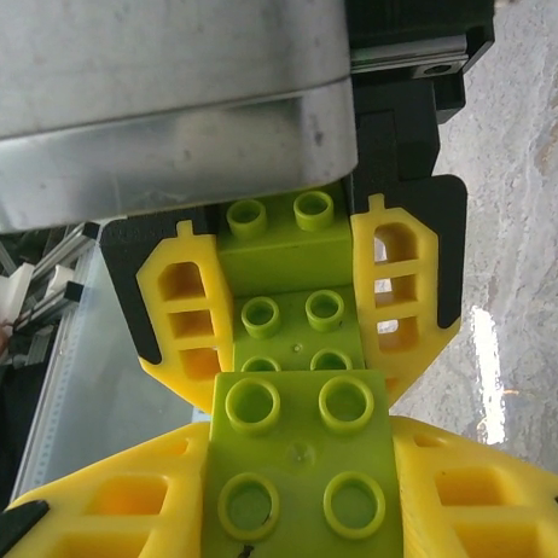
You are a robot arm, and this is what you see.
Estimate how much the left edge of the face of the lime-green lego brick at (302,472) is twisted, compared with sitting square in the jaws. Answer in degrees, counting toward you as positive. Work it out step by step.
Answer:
Normal (right, down, forward): (-0.08, -0.59, -0.80)
Line between the fingertips: (1.00, -0.02, -0.04)
Result: -2
